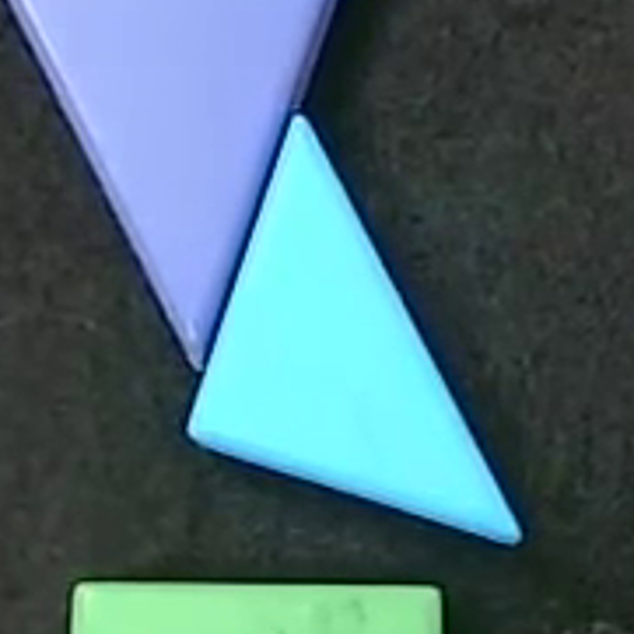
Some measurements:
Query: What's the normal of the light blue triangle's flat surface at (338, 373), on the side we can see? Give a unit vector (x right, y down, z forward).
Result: (-0.02, -0.21, -0.98)
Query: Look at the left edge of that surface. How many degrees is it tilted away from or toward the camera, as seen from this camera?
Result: 1° away
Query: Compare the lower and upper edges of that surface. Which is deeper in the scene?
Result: Upper
